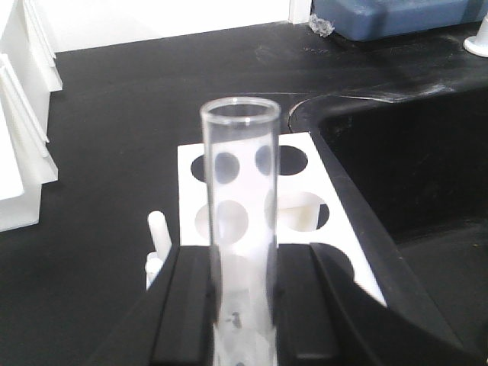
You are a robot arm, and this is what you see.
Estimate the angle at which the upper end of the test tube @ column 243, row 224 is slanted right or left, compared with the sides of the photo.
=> 1 degree left.
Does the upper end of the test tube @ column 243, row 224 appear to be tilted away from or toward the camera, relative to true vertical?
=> Away.
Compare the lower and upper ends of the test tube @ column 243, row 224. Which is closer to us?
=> Upper.
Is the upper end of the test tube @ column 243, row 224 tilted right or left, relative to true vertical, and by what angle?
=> 1 degree right.
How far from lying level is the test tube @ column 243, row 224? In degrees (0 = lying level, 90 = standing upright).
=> 65 degrees.
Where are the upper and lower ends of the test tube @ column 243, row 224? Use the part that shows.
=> column 241, row 97 and column 246, row 365
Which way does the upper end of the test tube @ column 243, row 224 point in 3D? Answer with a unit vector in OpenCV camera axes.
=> (-0.02, -0.93, -0.37)
